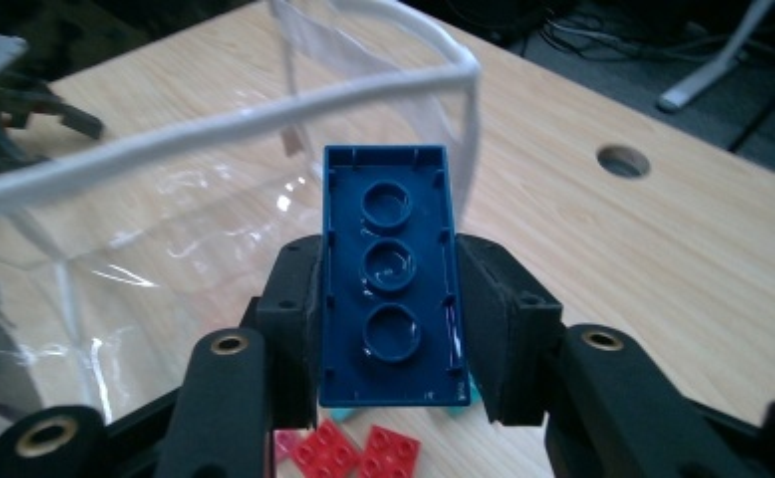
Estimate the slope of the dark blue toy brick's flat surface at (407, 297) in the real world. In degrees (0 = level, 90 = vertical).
12 degrees

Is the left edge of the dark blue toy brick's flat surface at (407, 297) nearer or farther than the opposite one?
nearer

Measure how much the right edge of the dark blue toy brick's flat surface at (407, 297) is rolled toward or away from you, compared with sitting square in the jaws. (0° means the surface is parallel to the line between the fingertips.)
away from me by 1 degree

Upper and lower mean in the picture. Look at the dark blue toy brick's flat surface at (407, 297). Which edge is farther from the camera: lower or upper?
the upper edge

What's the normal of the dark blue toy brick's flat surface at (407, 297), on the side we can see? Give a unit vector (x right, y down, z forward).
[0.10, -0.44, -0.89]

